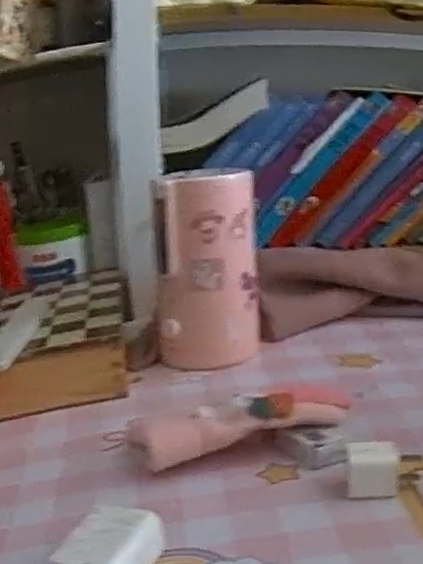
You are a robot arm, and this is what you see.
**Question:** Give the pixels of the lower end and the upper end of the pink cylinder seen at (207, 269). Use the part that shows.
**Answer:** (213, 369) and (203, 170)

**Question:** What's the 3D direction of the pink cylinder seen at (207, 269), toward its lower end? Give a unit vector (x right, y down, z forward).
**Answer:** [0.07, 0.97, 0.24]

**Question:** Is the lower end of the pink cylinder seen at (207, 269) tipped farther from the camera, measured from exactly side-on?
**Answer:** yes

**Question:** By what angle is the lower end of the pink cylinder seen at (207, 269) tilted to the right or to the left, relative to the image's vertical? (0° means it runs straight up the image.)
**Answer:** to the right by 3 degrees

